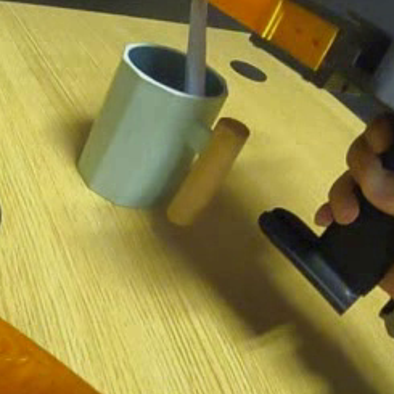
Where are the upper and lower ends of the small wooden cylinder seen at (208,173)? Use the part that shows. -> (239,121) and (173,224)
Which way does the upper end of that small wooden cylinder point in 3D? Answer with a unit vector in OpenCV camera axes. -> x=0.41, y=-0.67, z=-0.62
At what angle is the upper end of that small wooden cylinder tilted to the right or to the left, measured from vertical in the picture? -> 33 deg to the right
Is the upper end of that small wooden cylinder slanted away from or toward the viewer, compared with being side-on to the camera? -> toward the viewer
